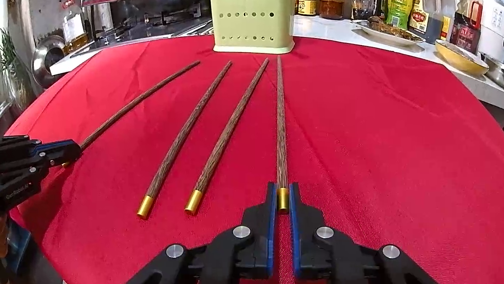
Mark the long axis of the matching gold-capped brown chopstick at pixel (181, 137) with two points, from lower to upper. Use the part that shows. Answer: (141, 218) and (231, 61)
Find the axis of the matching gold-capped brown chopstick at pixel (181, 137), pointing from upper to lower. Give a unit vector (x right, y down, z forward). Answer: (-0.16, 0.67, -0.73)
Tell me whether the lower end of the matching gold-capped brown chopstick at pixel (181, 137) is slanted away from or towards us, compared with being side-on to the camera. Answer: Towards
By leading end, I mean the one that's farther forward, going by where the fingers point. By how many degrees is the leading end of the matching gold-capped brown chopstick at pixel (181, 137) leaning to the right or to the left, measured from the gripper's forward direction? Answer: Right by 4 deg
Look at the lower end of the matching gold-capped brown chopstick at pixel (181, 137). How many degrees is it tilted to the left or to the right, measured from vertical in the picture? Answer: Left by 30 deg
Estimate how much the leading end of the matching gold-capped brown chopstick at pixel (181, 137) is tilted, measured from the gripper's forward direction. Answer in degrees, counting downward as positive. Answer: -26
